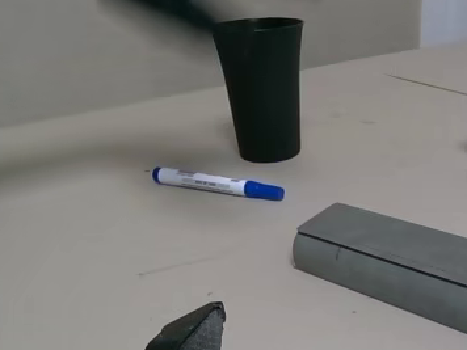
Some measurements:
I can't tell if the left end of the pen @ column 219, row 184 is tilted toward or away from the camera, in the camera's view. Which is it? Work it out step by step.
Ends: left column 151, row 174; right column 284, row 194
Axis, right to left (right, down, forward): (-0.85, -0.11, 0.51)
Result: Away.
